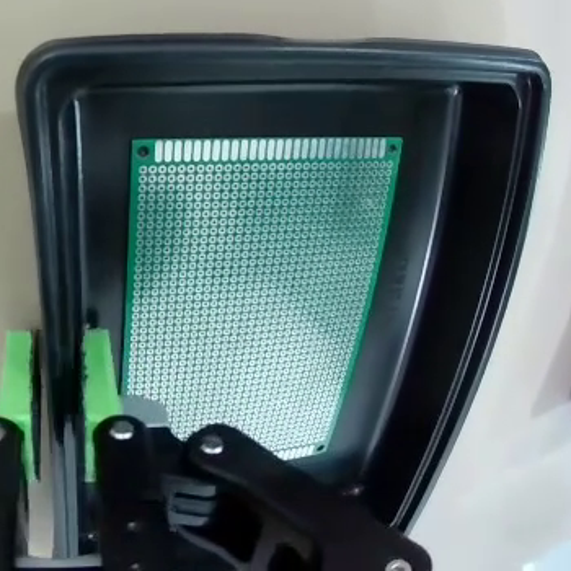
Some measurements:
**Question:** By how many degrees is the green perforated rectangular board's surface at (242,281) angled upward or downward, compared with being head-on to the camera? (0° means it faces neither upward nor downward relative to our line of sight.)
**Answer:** 33 degrees down

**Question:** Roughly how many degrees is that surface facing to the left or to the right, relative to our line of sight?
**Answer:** 26 degrees right

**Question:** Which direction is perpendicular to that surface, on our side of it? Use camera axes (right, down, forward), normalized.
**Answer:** x=0.43, y=0.51, z=-0.74

